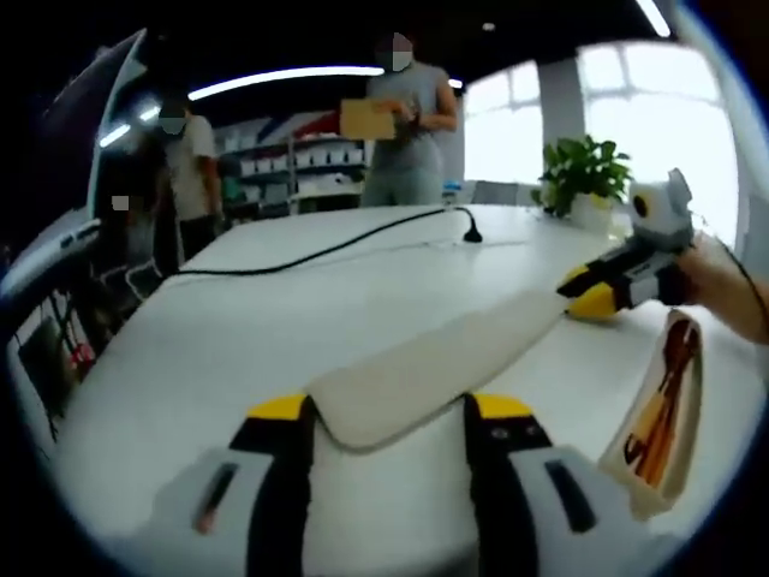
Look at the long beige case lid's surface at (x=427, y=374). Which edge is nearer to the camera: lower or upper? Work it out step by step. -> Normal (right, down, forward): [0.00, -0.91, -0.42]
Result: the lower edge
